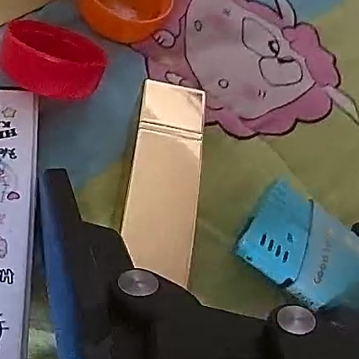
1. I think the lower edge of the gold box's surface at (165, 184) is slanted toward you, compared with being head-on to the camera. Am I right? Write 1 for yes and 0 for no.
1
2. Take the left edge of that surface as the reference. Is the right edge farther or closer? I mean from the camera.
farther
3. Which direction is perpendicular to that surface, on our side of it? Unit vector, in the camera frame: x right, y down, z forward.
[0.32, -0.41, -0.85]
